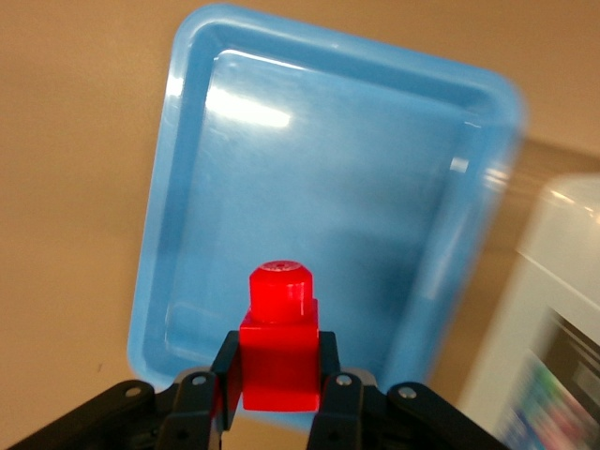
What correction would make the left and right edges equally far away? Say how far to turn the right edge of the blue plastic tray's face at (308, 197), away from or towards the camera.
turn it 3 deg away from the camera
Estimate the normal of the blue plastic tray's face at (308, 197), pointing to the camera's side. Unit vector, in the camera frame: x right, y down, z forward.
x=-0.08, y=0.21, z=-0.97
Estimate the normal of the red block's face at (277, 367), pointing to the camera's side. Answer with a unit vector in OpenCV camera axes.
x=-0.06, y=0.15, z=-0.99
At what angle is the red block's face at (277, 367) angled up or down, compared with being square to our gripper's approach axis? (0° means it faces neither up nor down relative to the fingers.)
4 deg down
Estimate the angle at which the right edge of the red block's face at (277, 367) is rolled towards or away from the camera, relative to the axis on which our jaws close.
3 deg towards
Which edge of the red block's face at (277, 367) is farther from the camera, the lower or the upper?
lower
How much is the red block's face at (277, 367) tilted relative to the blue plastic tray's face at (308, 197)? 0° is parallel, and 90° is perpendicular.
4 deg
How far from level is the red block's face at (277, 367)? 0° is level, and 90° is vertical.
4 deg
